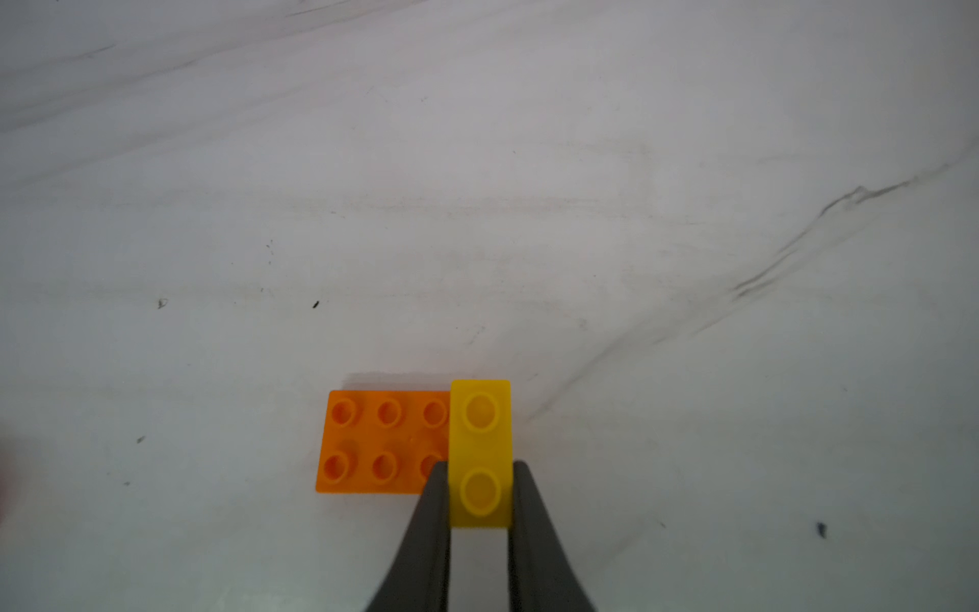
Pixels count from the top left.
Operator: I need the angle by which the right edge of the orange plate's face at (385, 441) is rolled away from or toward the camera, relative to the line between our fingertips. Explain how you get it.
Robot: Normal (right, down, forward): [0.03, -0.24, -0.97]
Line between the fingertips: [1.00, 0.01, 0.03]
Result: 0 degrees
